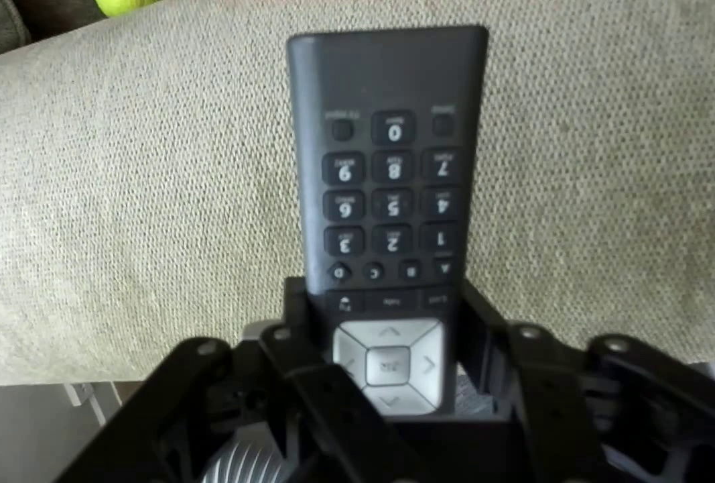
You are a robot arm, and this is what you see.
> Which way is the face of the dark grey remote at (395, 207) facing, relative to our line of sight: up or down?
down
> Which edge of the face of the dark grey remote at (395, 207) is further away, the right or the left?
right
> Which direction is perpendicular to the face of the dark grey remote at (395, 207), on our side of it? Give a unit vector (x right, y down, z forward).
x=0.08, y=0.34, z=-0.94
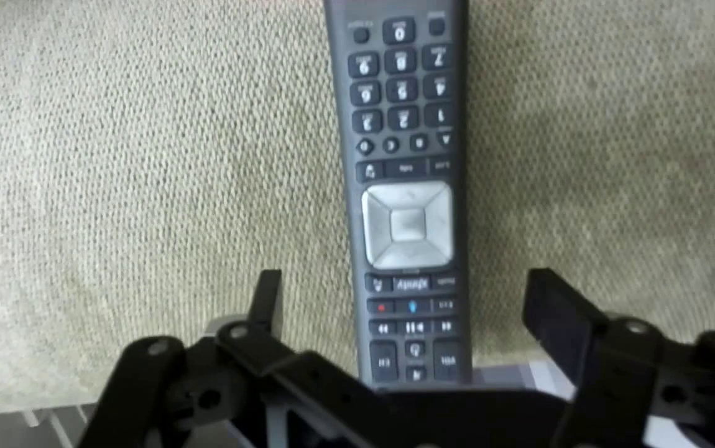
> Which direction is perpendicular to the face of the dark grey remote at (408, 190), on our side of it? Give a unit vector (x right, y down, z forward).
x=-0.03, y=0.24, z=-0.97
